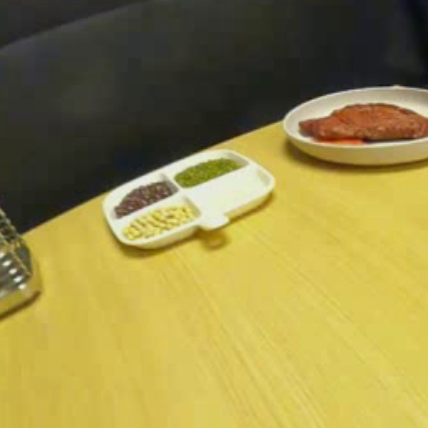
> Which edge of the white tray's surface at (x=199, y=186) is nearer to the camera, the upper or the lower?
lower
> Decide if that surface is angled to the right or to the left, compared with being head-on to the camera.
left
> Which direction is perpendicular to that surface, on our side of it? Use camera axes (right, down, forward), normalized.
[-0.31, -0.81, -0.50]
